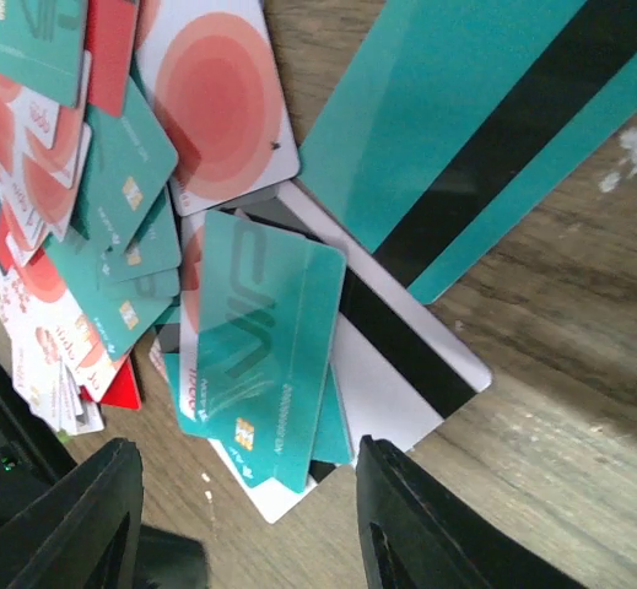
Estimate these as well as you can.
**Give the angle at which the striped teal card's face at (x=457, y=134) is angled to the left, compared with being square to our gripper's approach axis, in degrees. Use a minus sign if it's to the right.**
43

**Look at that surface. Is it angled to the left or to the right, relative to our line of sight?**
Left

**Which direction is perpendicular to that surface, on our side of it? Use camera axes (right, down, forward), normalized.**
[-0.57, 0.22, -0.79]

